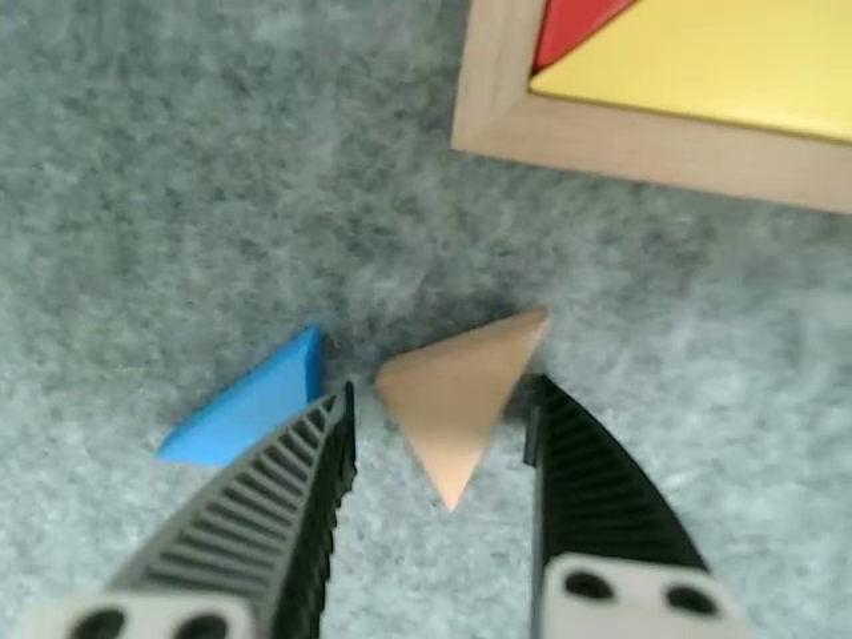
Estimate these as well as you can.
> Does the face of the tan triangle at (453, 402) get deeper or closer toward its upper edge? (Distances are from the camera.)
closer
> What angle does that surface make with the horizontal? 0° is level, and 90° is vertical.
2°
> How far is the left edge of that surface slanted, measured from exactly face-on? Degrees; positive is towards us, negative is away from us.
-5
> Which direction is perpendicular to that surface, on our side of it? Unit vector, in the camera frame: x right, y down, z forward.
(-0.10, 0.44, -0.89)
